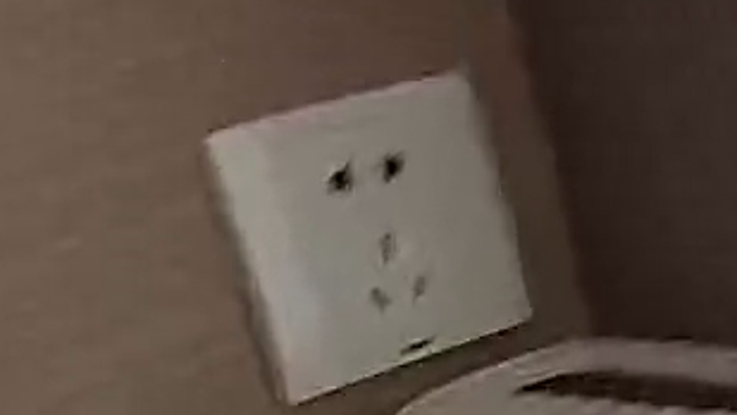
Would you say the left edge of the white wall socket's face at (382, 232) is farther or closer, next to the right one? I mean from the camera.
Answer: closer
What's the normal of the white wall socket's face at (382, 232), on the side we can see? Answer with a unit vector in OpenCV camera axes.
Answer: x=0.51, y=-0.10, z=-0.86
